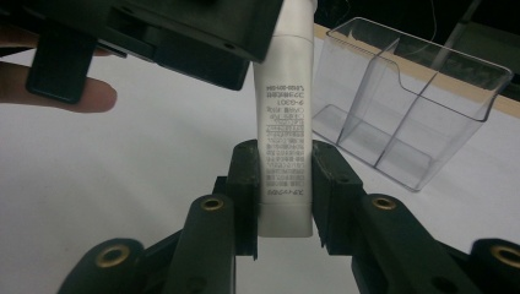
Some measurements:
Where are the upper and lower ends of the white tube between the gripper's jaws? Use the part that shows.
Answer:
(290, 0) and (281, 238)
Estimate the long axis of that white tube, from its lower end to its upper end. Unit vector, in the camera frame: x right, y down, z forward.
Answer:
x=0.04, y=-1.00, z=-0.01
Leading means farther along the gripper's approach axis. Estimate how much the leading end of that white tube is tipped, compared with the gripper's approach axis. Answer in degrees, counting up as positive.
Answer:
72
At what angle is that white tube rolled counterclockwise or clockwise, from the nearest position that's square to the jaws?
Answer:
2 degrees clockwise
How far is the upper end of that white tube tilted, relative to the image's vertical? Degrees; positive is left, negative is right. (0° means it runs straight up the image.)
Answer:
-2
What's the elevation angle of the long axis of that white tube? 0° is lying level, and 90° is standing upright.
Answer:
44 degrees
